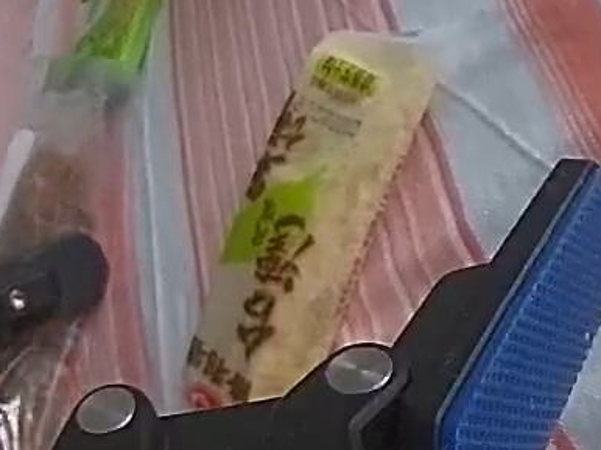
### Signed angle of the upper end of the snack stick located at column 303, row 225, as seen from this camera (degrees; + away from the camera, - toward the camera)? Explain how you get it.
Ends: upper column 399, row 32; lower column 223, row 423
Axis, lower to upper (right, down, forward): (0.46, -0.88, 0.09)
Result: 6

